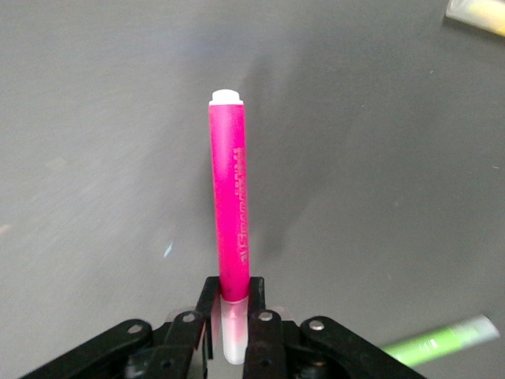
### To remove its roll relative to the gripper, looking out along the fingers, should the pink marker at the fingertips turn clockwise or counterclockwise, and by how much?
0 degrees.

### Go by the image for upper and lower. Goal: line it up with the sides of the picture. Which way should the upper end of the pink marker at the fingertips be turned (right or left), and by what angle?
Turn it 2 degrees right.

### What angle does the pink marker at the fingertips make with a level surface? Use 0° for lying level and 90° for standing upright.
2 degrees.

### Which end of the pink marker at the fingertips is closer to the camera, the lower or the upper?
Upper.

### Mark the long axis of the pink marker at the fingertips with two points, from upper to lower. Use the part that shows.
x=226, y=89 and x=238, y=363

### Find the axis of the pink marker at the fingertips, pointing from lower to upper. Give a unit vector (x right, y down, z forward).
x=-0.02, y=-0.97, z=-0.24

